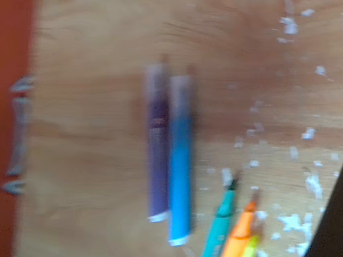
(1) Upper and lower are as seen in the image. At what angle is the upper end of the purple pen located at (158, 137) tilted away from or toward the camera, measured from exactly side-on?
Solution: Toward by 2°.
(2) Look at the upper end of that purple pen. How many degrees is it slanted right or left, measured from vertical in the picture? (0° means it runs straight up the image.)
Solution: Left by 1°.
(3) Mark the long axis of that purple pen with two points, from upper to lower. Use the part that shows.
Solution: (157, 63) and (159, 221)
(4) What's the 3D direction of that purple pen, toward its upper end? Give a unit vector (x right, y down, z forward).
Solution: [-0.14, -0.99, -0.02]
